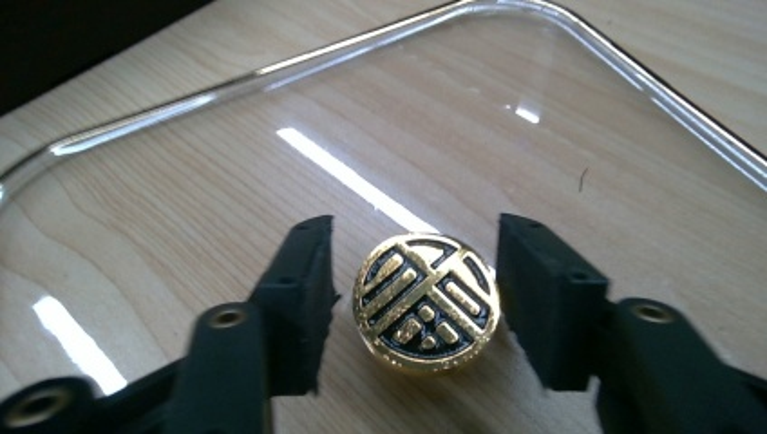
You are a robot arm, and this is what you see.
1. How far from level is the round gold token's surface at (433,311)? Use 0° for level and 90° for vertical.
1 degree
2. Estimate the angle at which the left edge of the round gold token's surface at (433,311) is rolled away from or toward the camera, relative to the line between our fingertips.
away from the camera by 2 degrees
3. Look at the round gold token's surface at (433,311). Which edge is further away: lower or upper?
the upper edge
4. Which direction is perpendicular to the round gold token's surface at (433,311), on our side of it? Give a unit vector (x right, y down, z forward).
[-0.03, -0.53, -0.85]
